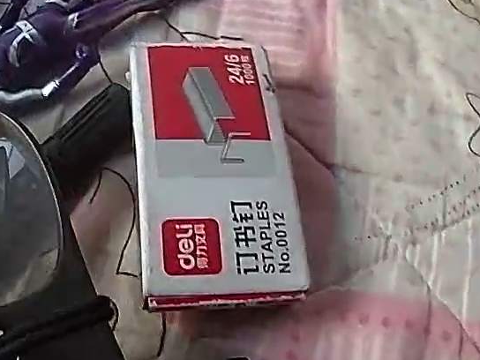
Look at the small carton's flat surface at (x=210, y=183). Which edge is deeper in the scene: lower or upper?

the upper edge

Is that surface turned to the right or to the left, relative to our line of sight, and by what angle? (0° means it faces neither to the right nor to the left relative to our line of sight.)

9° to the right

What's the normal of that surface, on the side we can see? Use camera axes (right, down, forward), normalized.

[0.18, -0.45, -0.87]

